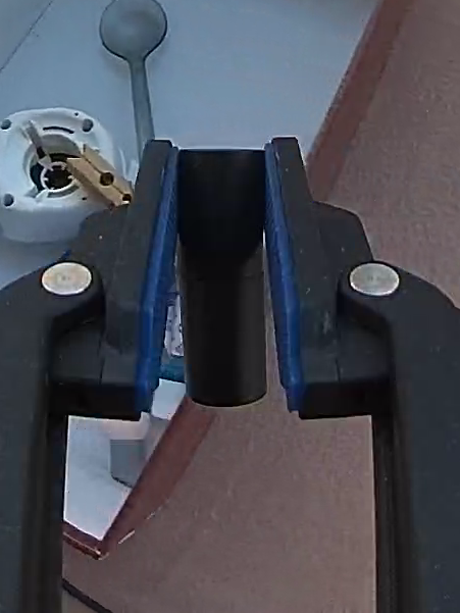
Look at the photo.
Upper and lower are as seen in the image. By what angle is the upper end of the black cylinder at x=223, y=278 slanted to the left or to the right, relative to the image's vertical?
2 deg left.
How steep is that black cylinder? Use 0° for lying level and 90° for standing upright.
30 deg.
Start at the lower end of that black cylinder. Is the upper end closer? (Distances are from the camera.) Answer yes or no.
Yes.
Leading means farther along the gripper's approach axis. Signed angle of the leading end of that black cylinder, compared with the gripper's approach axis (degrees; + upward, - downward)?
69
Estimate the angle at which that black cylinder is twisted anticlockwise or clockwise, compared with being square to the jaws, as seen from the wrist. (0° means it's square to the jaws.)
2 deg anticlockwise.
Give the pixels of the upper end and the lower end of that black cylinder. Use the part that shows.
x=218, y=148 and x=228, y=406
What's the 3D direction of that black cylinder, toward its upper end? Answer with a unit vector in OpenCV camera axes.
(-0.04, -0.93, -0.37)
